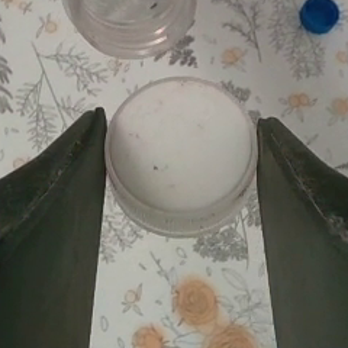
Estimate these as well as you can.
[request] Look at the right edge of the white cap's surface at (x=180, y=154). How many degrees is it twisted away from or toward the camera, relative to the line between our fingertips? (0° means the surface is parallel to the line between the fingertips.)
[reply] away from the camera by 2°
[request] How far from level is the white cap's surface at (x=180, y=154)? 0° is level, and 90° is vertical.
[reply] 17°
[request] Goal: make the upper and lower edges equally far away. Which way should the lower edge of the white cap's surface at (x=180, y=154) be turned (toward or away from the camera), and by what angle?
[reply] turn it toward the camera by 4°
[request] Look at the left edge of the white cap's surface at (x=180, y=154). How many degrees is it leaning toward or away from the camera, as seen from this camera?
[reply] toward the camera by 1°
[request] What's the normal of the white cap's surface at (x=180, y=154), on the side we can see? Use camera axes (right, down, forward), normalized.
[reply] x=0.00, y=0.11, z=-0.99
